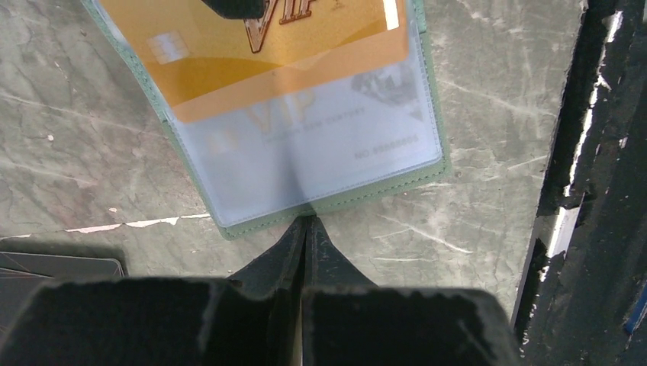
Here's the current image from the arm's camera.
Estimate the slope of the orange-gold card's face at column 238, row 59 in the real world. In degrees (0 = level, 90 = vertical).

12°

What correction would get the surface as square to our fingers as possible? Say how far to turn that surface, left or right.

Turn it 7° left

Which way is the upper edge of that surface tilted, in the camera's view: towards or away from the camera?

Towards

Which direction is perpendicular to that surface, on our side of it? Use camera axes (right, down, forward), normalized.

[0.11, 0.61, -0.78]

